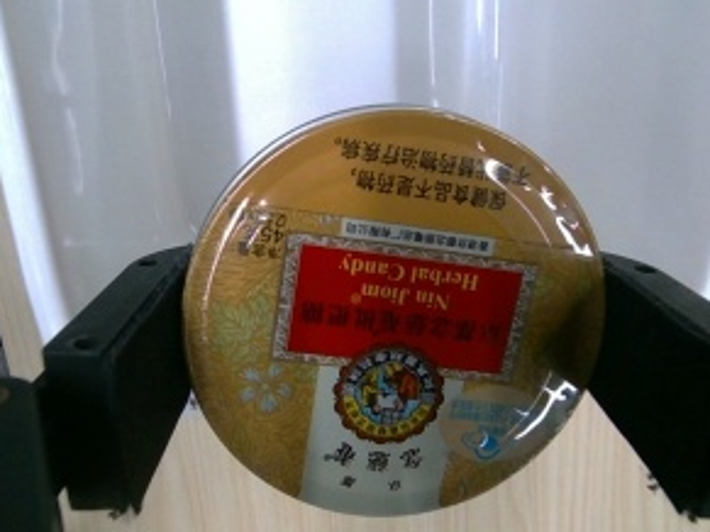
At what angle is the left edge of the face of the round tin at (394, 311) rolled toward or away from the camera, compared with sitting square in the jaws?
Toward the camera by 2°.
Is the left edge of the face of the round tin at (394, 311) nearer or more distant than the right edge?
Nearer.
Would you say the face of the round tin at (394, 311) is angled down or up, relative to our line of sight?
Down.
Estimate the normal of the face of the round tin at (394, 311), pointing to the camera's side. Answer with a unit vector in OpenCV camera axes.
(0.07, 0.23, -0.97)
